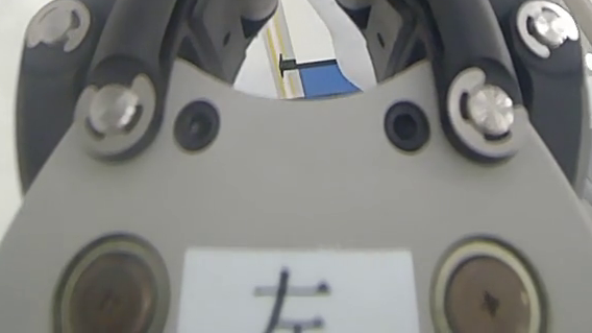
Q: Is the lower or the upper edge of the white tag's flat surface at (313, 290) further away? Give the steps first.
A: Normal (right, down, forward): [0.04, -0.34, -0.94]
Result: the upper edge
